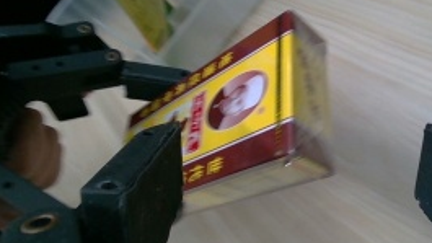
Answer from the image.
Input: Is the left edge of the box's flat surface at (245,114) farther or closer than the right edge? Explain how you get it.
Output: Normal (right, down, forward): x=-0.73, y=-0.37, z=-0.57
Result: farther
